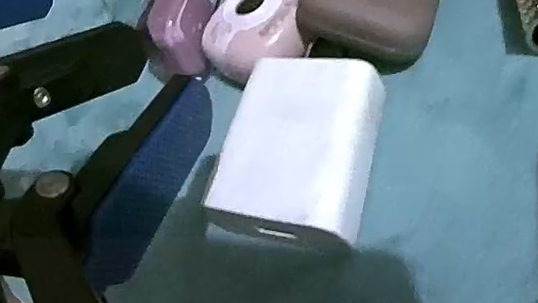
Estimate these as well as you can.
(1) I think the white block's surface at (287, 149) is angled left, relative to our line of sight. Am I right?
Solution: Yes.
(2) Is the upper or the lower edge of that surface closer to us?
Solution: The lower edge.
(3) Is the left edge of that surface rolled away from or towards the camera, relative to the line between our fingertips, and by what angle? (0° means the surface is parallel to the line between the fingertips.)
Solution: Away from the camera by 10°.
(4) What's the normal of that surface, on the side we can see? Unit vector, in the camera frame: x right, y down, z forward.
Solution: x=-0.38, y=-0.47, z=-0.80
